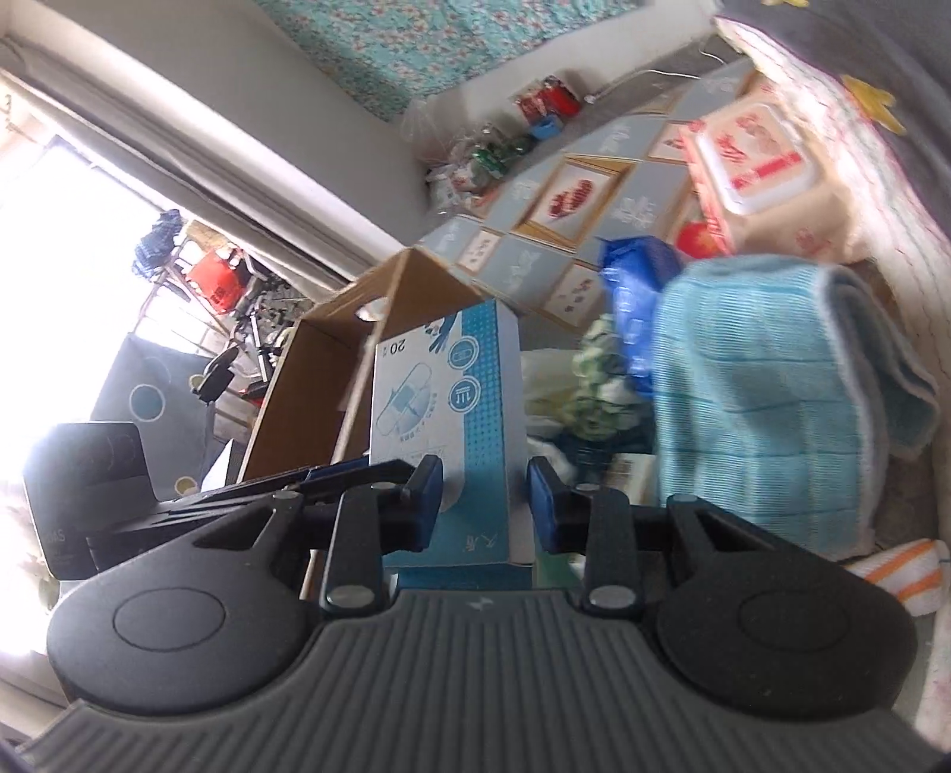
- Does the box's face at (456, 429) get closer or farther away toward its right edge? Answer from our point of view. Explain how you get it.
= Normal (right, down, forward): [-0.50, -0.34, -0.79]
Result: Closer
